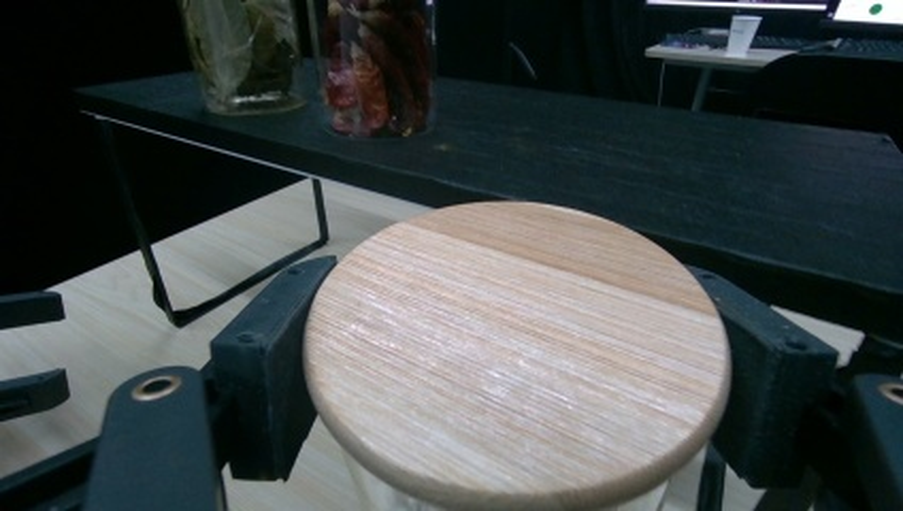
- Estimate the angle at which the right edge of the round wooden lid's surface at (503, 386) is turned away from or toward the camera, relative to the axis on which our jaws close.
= Toward the camera by 2°
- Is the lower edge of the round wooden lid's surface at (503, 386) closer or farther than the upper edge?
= Closer
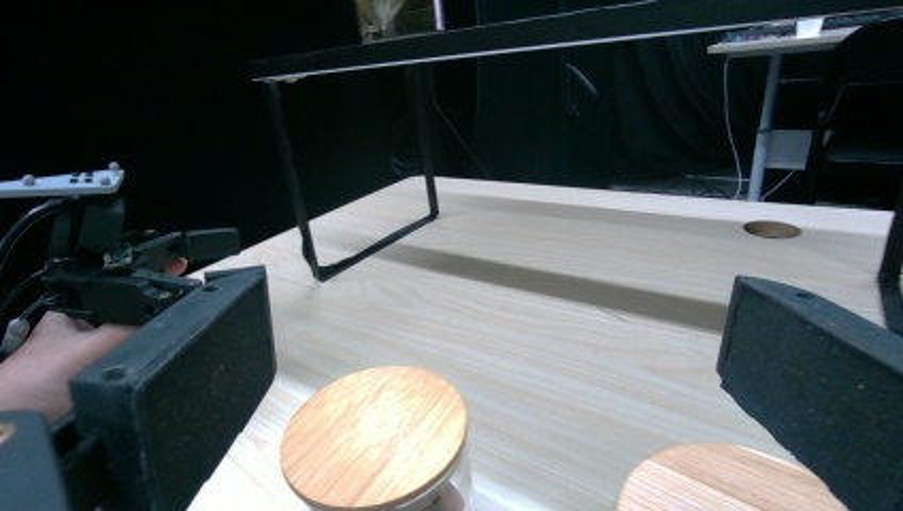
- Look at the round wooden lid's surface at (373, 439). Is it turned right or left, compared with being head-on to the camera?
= Left
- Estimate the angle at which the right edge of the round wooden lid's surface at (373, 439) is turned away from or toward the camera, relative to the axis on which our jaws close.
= Toward the camera by 6°
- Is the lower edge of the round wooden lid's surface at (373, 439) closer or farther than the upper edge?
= Closer
